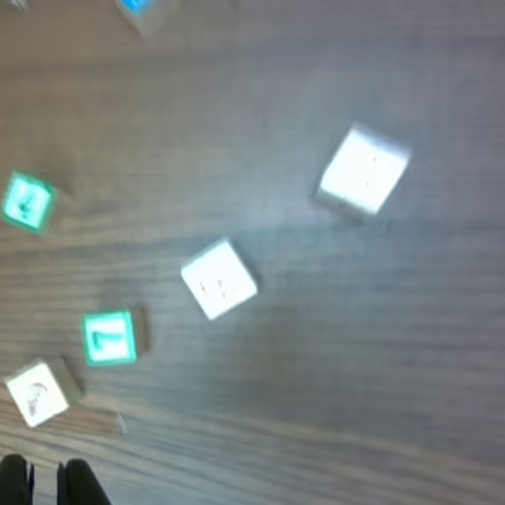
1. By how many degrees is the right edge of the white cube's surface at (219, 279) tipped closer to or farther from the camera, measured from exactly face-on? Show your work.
Normal (right, down, forward): [-0.04, -0.08, -1.00]
Result: 5 deg closer to the camera.
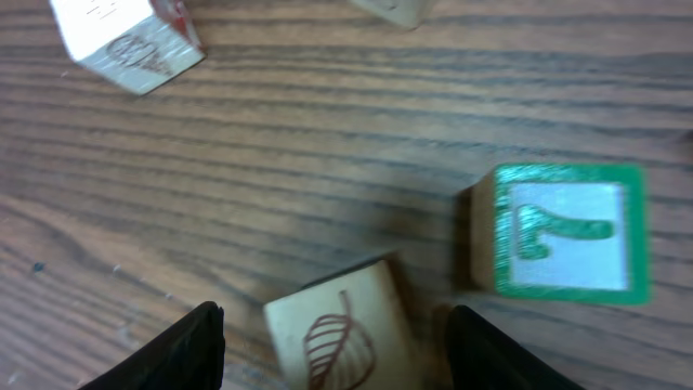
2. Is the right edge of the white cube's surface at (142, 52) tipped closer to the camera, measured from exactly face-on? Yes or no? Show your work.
Normal (right, down, forward): [0.43, 0.88, -0.19]
Result: No.
